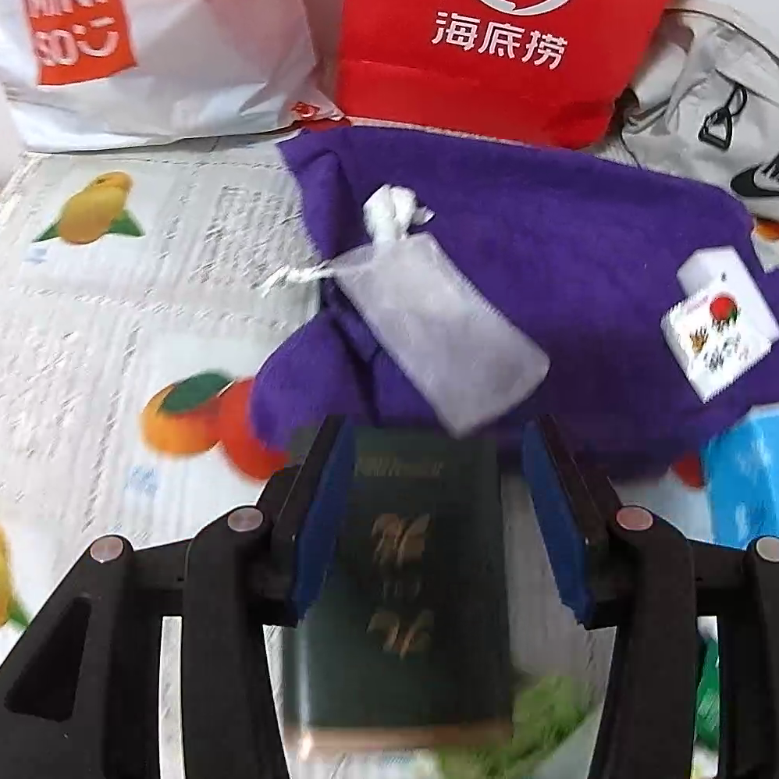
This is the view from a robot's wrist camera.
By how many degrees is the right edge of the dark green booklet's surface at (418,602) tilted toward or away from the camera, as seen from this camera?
10 deg away
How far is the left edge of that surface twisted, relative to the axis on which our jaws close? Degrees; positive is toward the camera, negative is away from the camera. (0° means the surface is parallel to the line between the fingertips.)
12
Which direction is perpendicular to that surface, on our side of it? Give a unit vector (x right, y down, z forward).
x=0.13, y=-0.39, z=-0.91
